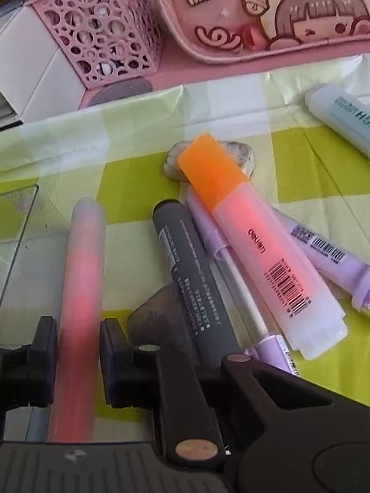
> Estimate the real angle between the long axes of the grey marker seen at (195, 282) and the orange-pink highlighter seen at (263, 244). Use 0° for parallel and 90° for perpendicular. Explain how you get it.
Ends: upper (165, 200); lower (222, 365)
Axis, lower to upper (right, down, forward): [-0.27, -0.72, 0.64]
Other ends: upper (192, 142); lower (327, 350)
Other axis, lower to upper: [-0.41, -0.75, 0.52]
Result: 11 deg
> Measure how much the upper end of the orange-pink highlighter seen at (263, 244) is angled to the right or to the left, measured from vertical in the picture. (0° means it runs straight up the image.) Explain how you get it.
Ends: upper (192, 142); lower (327, 350)
Result: 33 deg left
